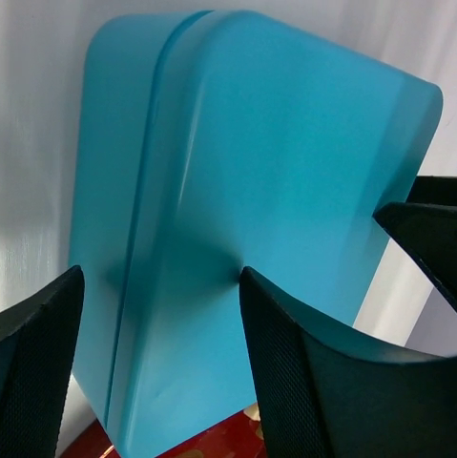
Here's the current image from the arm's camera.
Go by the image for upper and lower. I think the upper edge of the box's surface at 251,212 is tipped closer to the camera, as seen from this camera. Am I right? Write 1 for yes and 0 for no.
1
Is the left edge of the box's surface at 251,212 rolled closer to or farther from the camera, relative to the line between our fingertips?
closer to the camera
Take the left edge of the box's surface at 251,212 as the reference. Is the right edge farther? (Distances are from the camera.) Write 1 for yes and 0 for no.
1
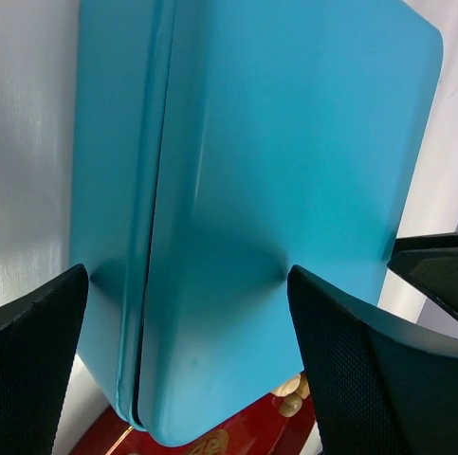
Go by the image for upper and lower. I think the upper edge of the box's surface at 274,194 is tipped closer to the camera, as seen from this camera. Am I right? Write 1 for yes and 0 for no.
1
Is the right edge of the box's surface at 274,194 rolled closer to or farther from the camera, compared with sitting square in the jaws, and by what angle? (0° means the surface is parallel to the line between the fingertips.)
41 deg farther from the camera
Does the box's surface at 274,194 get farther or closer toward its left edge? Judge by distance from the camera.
closer
